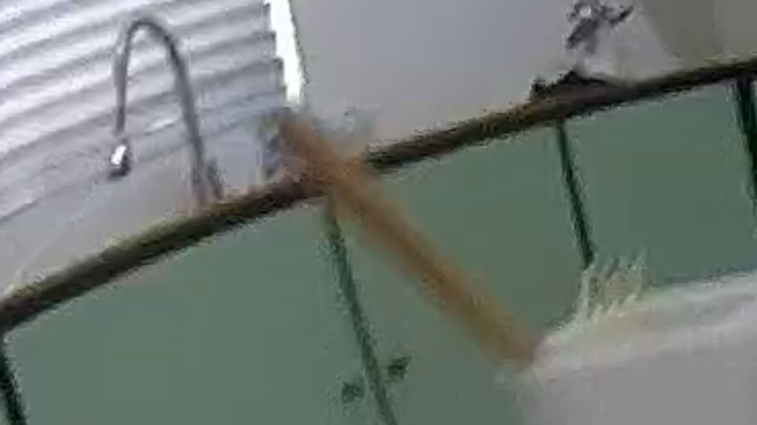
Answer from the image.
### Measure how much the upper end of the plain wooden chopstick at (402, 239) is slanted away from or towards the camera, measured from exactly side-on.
Towards the camera by 3 degrees

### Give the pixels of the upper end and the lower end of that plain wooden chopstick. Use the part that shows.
(279, 114) and (527, 366)

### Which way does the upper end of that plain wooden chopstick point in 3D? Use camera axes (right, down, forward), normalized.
(-0.70, -0.71, -0.02)

